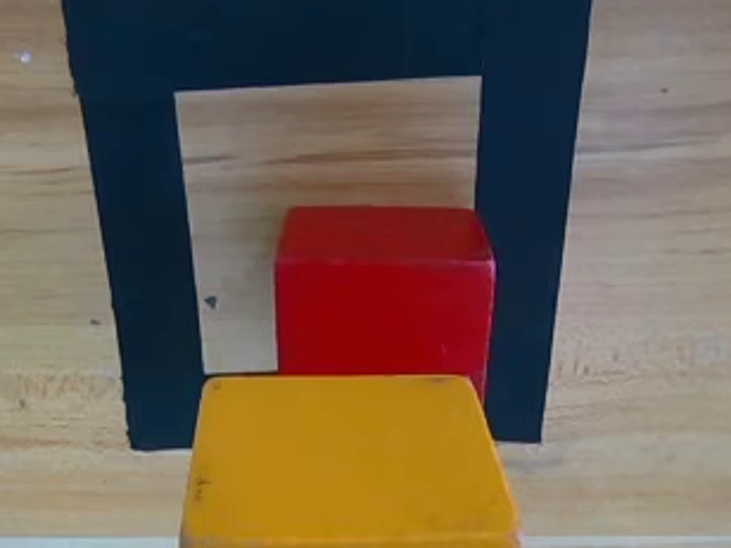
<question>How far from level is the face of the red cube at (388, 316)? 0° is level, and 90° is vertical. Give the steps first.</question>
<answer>Normal (right, down, forward): [0.00, 0.30, -0.95]
Up: [0.00, 0.30, -0.95]
Result: 0°.</answer>
